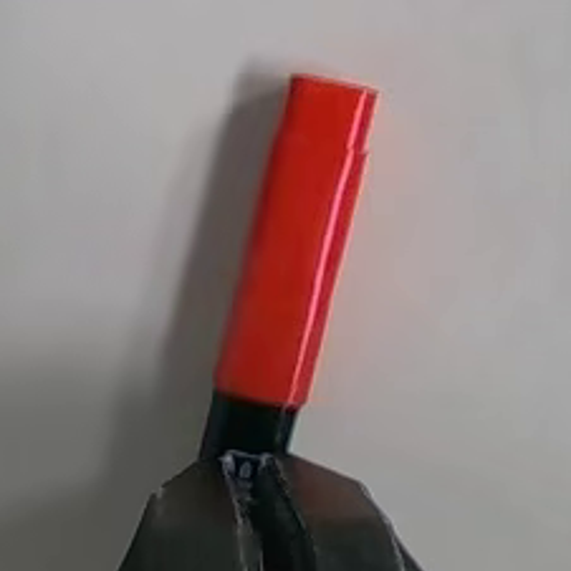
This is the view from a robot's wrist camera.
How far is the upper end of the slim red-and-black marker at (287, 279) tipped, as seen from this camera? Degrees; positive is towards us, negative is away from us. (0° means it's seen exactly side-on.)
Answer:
5
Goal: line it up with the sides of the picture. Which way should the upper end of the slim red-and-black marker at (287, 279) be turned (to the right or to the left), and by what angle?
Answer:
Turn it left by 13 degrees
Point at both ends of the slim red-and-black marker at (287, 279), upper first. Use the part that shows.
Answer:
(333, 81) and (243, 467)
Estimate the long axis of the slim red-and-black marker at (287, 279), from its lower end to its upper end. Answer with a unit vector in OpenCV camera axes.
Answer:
(0.22, -0.97, -0.09)
